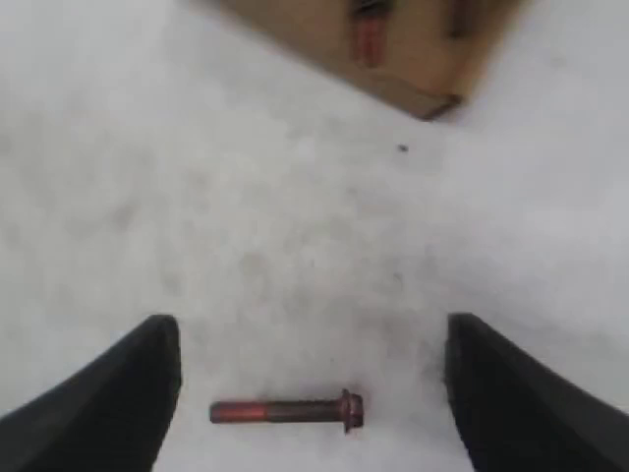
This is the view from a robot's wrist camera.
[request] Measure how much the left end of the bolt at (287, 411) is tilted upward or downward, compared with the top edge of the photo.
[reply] 1° down.
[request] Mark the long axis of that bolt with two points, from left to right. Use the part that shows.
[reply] (210, 413) and (364, 410)
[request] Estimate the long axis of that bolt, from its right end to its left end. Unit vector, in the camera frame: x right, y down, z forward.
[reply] x=-1.00, y=0.00, z=-0.04
